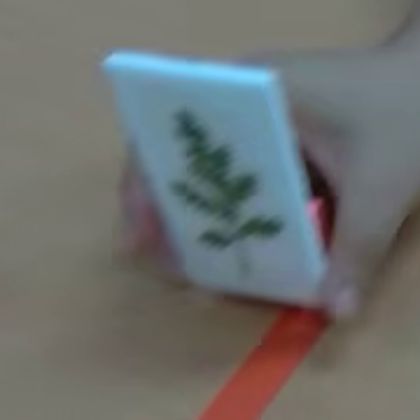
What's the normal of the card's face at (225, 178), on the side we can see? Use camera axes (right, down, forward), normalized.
x=-0.46, y=0.54, z=-0.70
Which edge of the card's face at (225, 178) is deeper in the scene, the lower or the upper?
lower
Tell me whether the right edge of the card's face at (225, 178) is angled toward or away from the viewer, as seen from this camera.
toward
